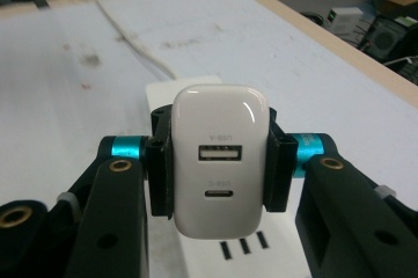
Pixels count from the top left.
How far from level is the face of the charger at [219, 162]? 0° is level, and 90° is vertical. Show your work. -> Normal (right, down, forward): (0.08, 0.19, -0.98)
Up: (0.11, -0.61, -0.78)
Result: 49 deg
